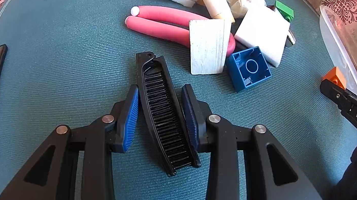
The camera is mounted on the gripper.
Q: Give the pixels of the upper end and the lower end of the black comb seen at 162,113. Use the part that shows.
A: 145,51 and 181,173
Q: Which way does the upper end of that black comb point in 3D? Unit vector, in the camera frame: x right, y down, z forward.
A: (-0.31, -0.91, 0.27)
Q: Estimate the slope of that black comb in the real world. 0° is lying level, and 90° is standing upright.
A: 0 deg
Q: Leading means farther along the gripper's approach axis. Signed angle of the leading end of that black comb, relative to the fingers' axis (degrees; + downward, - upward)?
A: -38
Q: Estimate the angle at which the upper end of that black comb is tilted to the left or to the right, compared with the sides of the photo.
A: left by 17 deg
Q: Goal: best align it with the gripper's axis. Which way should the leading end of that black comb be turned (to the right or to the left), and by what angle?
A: turn it right by 19 deg
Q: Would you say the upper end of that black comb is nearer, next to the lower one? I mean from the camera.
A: no
